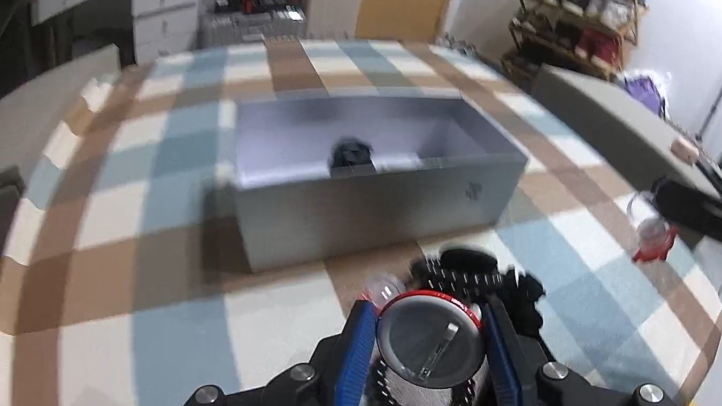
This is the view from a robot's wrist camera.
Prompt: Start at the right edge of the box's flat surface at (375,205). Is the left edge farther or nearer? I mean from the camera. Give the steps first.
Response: Normal (right, down, forward): (0.31, 0.65, -0.69)
Result: Nearer

